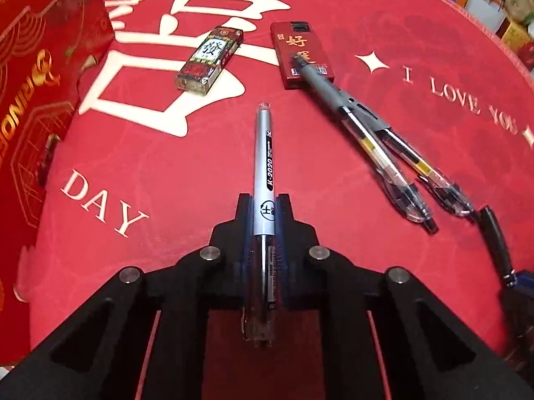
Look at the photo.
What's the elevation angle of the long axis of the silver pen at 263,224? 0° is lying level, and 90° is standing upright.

0°

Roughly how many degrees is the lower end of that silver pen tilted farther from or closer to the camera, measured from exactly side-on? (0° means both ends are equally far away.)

17° closer

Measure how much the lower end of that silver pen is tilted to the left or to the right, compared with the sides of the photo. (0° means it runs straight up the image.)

1° left

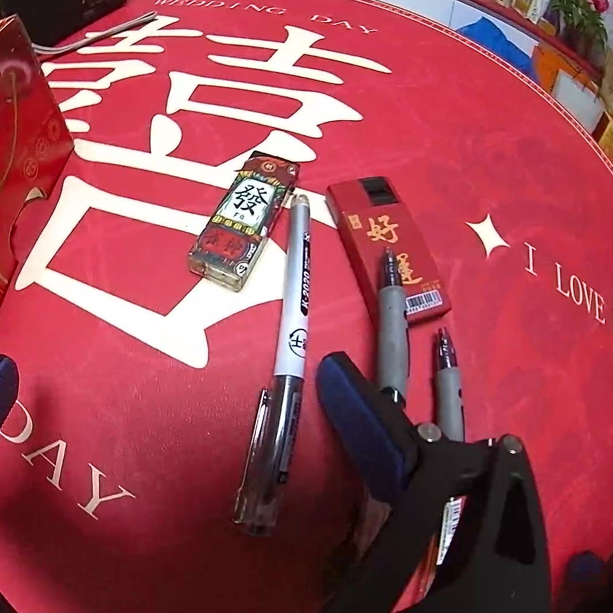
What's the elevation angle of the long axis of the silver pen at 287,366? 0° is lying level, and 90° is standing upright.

1°

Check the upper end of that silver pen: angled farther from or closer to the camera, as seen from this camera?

farther

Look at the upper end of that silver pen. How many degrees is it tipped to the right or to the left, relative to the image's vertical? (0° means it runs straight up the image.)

9° right

